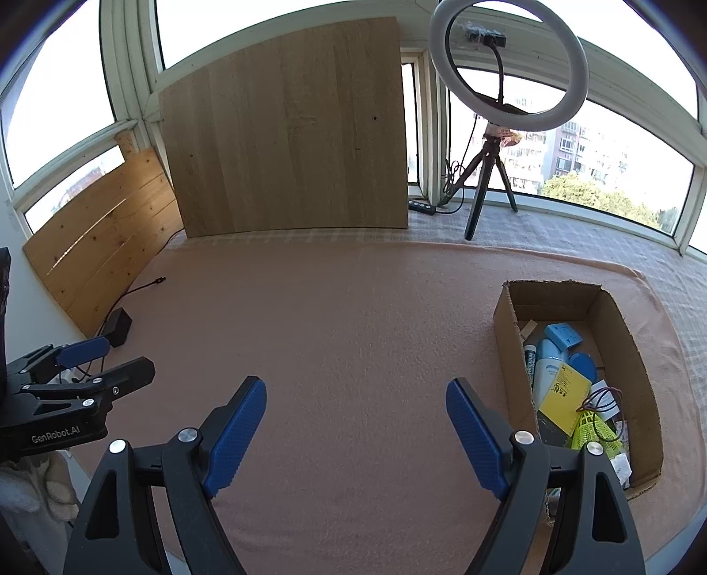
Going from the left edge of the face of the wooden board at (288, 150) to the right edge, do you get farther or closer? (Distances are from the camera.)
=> Closer.
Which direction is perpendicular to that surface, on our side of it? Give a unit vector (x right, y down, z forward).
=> [-0.21, 0.53, -0.82]
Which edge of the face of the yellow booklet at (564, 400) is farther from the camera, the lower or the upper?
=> Upper.
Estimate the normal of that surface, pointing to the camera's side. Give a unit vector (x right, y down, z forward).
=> [-0.04, -0.67, -0.75]
